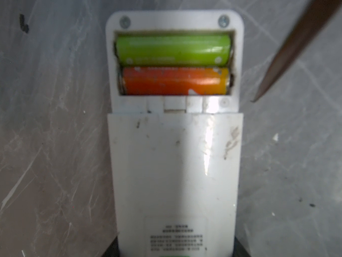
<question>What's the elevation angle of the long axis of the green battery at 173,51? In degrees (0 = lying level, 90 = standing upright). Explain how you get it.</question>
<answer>Ends: left 116,52; right 231,50
Axis, right to left (right, down, forward): (-1.00, 0.02, 0.03)
Up: (-0.42, 0.10, -0.90)
Result: 23 deg.</answer>
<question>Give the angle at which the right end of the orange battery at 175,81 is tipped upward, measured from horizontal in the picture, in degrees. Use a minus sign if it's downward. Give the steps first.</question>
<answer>Ends: right 229,82; left 119,80
Result: -1</answer>
